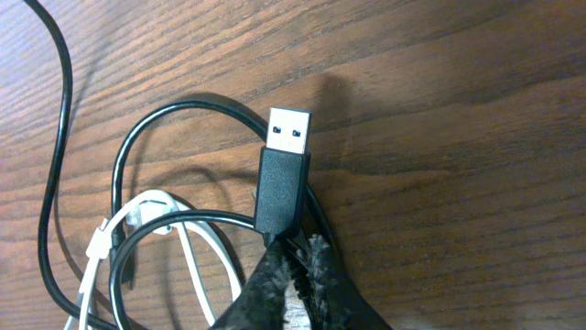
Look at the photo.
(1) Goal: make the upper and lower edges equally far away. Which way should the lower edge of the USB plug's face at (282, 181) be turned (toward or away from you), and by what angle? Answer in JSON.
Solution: {"turn": "toward", "degrees": 7}
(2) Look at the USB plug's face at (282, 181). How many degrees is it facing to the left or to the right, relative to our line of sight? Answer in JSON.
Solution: {"direction": "left", "degrees": 15}
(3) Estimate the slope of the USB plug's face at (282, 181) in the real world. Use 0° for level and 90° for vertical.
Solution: 13°
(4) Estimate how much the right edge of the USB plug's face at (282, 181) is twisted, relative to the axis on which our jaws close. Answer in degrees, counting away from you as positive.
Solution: -13
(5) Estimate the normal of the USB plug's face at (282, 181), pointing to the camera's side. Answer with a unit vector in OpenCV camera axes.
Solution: x=-0.22, y=0.06, z=-0.97
